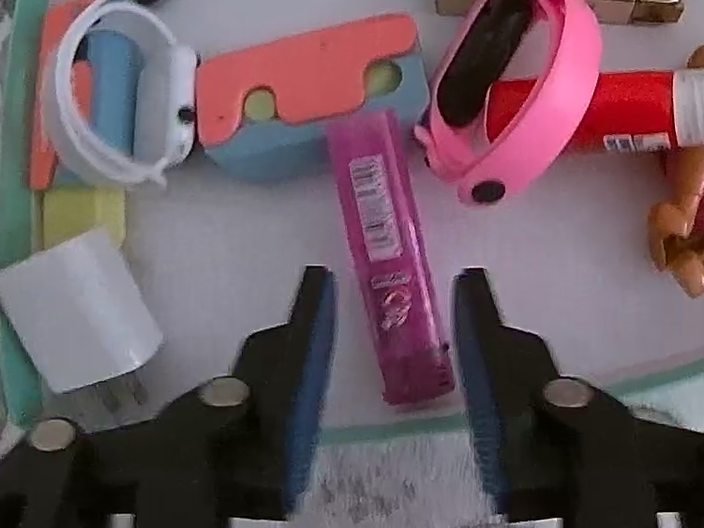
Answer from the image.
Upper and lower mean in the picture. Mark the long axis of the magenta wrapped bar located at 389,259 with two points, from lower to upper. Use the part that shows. 418,406 and 361,112
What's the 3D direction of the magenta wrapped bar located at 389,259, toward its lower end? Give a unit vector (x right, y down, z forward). x=0.19, y=0.97, z=0.13
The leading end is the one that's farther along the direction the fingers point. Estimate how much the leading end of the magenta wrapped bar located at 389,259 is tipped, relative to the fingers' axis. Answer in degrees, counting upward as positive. 71
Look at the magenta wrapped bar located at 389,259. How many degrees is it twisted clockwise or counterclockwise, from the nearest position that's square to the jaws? 12° counterclockwise
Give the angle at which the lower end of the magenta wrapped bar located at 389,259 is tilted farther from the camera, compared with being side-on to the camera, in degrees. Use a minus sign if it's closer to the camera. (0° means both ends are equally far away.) 9
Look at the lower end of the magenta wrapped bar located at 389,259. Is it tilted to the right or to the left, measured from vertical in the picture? To the right
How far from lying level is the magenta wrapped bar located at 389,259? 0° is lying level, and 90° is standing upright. 14°
